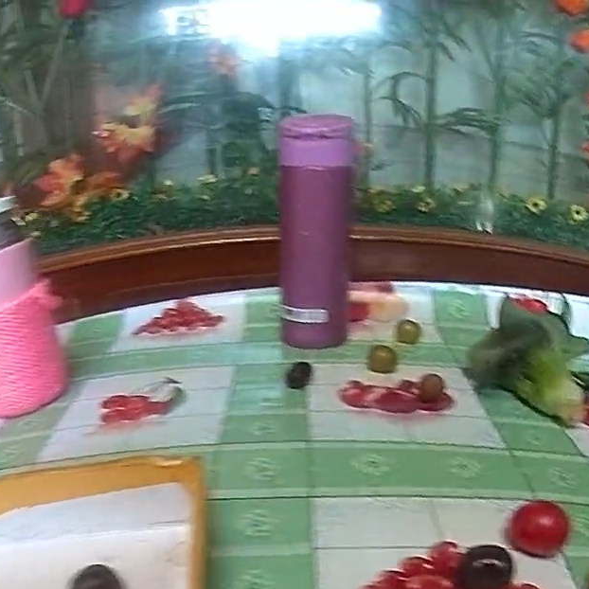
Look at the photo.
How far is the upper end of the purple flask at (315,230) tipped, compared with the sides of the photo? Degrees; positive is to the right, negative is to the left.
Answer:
1
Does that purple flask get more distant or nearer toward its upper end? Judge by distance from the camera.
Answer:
nearer
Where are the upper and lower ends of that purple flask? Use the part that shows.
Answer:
(318,113) and (313,349)
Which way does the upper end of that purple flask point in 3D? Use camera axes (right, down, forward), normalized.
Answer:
(0.00, -0.96, -0.27)
